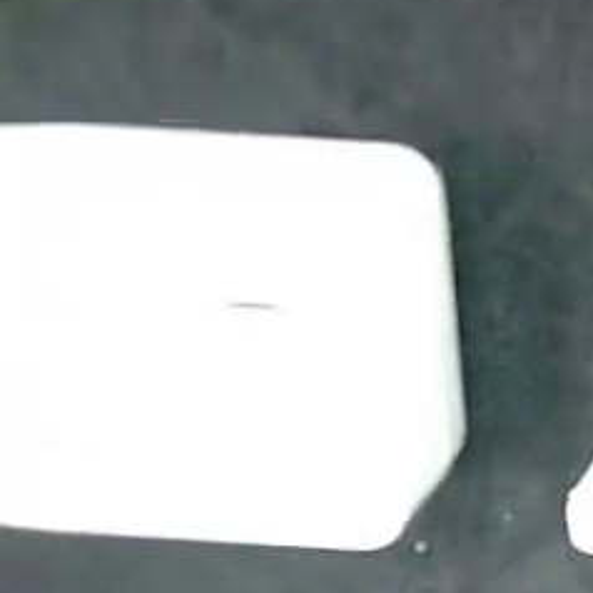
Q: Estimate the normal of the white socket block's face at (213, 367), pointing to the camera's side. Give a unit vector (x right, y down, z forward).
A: (-0.40, 0.25, -0.88)
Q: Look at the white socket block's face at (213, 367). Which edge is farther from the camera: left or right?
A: The left edge.
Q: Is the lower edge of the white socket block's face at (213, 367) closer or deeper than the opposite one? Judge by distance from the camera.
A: Deeper.
